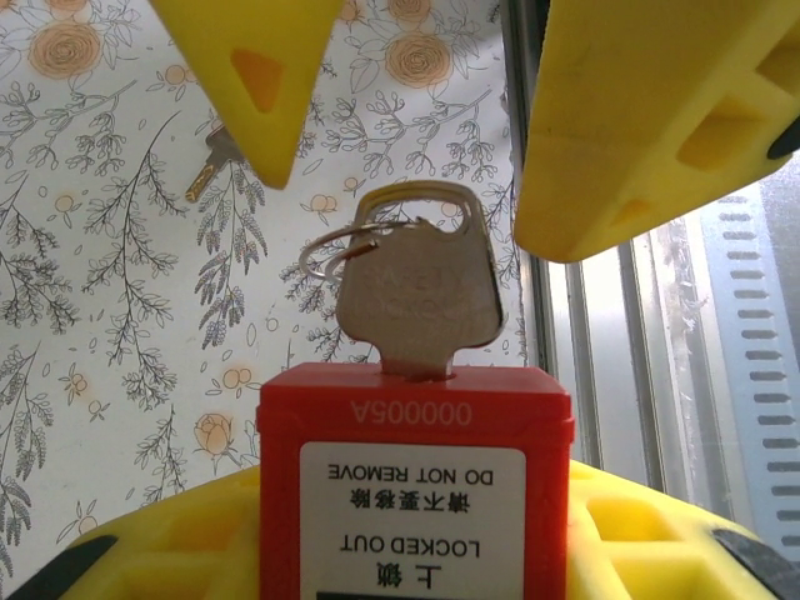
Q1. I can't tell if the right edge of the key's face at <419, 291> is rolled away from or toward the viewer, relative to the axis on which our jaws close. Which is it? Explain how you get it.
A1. Normal (right, down, forward): [-0.23, 0.00, -0.97]
Line between the fingertips: [1.00, -0.02, -0.02]
Result: Toward

